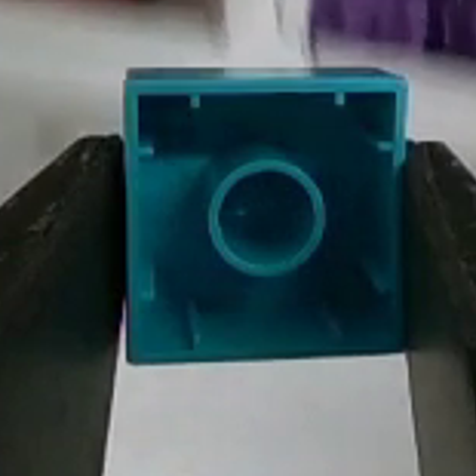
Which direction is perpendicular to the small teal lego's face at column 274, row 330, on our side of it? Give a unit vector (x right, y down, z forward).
(0.07, 0.10, -0.99)
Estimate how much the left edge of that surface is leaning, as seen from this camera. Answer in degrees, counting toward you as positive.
6
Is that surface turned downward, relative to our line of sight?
Yep.
